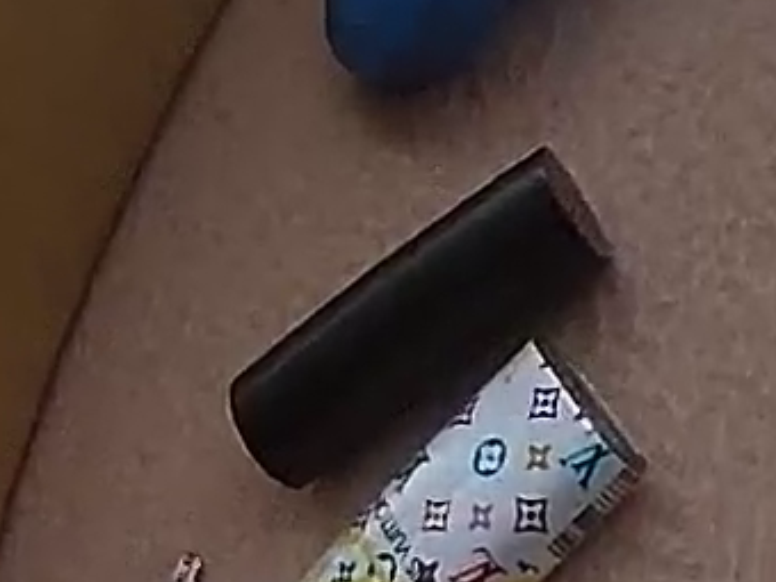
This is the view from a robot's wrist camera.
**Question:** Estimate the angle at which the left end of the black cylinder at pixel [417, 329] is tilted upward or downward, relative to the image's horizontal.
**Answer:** Down by 36°

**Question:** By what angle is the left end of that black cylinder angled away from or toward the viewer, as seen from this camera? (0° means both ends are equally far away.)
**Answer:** Away by 18°

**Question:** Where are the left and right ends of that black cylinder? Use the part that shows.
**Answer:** [249, 456] and [592, 208]

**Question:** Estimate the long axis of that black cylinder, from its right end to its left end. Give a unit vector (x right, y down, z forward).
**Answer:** (-0.80, 0.53, 0.30)

